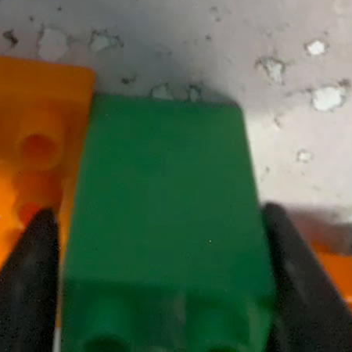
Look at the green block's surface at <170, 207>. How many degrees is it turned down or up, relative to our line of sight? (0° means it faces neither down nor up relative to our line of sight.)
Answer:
47° up
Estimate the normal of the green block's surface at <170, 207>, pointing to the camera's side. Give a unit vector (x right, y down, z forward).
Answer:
[0.10, -0.75, -0.65]
